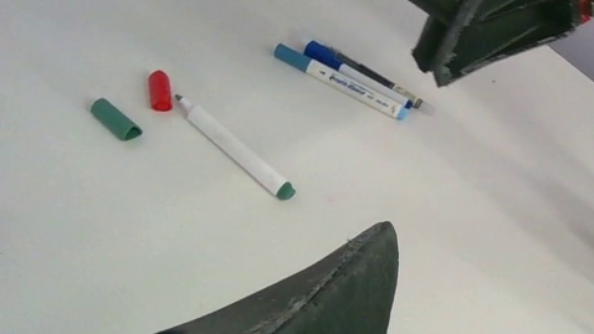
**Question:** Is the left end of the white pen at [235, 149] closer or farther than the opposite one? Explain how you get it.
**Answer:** Ends: left [174, 97]; right [290, 197]
Axis, right to left (right, down, forward): (-0.67, -0.62, 0.41)
Result: farther

